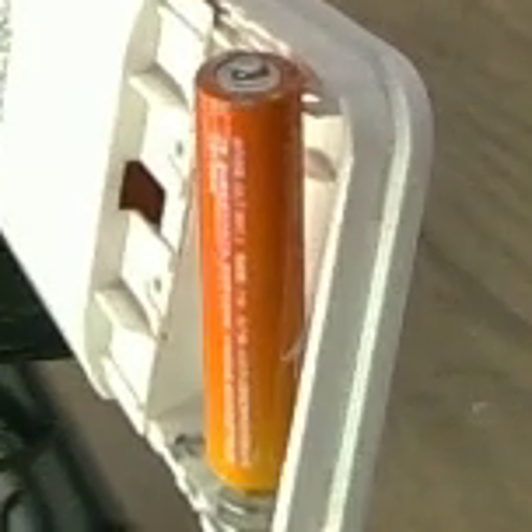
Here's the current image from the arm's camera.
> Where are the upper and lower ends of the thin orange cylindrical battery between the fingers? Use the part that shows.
(x=247, y=54) and (x=253, y=495)
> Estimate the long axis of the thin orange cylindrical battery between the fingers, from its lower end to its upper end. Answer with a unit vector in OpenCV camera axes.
(-0.01, -0.82, -0.58)
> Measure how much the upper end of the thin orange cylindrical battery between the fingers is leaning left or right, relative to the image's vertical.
1 deg left
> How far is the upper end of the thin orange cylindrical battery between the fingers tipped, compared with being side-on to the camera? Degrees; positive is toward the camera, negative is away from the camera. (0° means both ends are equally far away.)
36
